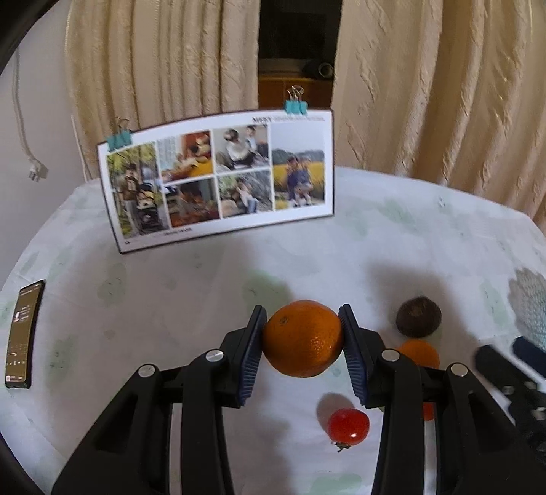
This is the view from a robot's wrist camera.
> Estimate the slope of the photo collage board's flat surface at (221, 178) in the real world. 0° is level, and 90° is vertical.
72 deg
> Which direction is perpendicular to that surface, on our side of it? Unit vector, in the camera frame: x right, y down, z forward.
(0.22, 0.41, -0.88)
